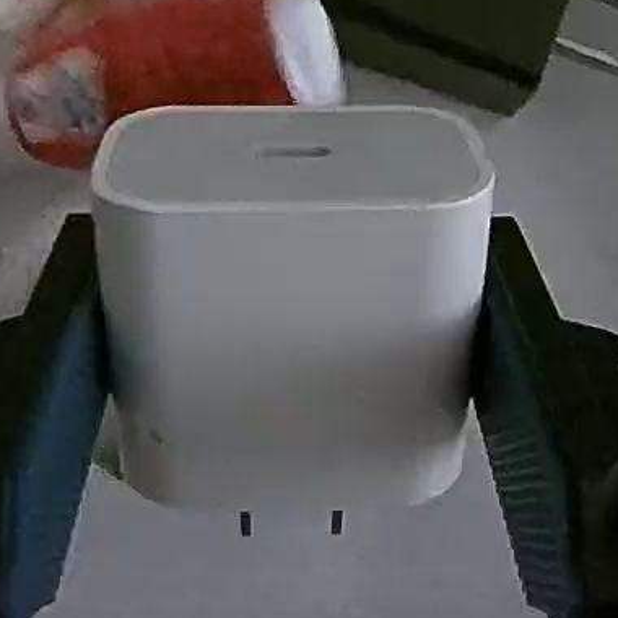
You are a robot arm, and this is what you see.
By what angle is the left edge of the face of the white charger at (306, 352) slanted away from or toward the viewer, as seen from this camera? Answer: 3° toward the viewer
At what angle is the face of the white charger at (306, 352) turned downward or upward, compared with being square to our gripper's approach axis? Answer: 5° upward
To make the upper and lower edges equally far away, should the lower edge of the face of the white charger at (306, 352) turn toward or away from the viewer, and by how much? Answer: turn it 31° toward the viewer
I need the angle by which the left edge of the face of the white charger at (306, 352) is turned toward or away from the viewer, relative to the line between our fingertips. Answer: 1° toward the viewer
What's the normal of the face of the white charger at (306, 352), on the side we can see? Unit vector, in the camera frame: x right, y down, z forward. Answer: (0.05, 0.47, -0.88)
